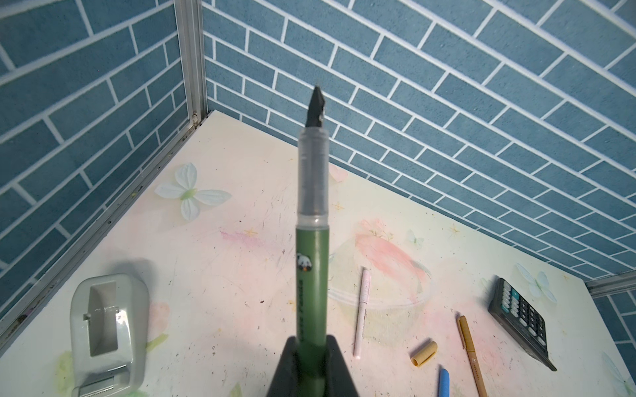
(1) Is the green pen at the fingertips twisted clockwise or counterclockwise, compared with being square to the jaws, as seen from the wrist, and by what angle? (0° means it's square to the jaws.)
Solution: Clockwise by 1°.
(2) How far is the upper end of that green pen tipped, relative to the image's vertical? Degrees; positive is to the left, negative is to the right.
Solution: -1
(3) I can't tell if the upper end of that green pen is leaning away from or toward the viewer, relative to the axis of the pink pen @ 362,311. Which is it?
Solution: Toward the viewer.
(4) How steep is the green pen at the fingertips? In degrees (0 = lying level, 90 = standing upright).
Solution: 35°.
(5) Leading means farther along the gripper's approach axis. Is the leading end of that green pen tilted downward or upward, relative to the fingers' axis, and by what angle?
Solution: Upward by 67°.
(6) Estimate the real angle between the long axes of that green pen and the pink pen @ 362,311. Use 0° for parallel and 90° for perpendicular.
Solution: 44°.
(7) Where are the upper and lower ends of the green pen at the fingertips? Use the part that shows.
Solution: 314,86 and 310,396
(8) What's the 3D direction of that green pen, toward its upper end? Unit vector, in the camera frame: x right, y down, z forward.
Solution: (0.01, -1.00, 0.01)
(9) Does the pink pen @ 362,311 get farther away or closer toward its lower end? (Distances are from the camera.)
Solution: Closer.
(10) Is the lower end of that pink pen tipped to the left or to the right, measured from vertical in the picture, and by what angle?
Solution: To the left by 8°.
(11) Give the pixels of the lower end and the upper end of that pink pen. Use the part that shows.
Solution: 355,358 and 367,269
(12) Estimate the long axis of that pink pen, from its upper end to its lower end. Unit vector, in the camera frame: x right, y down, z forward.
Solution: (-0.26, 0.71, -0.65)
